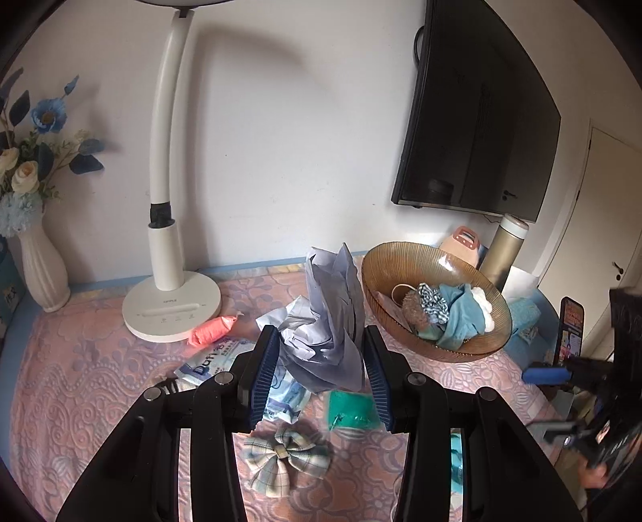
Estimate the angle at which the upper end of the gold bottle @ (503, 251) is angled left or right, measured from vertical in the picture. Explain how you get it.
Ends: upper (516, 217); lower (487, 283)
Result: 24 degrees right
